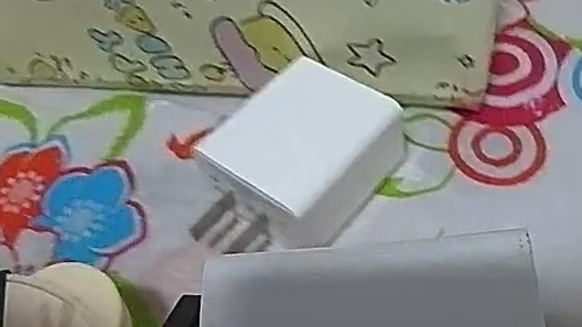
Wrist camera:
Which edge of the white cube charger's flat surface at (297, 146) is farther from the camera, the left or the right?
the left edge
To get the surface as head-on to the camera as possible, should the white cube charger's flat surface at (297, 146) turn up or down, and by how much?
turn it 40 degrees down
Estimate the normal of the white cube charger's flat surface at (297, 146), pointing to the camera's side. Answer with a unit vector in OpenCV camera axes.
x=-0.13, y=-0.62, z=-0.77
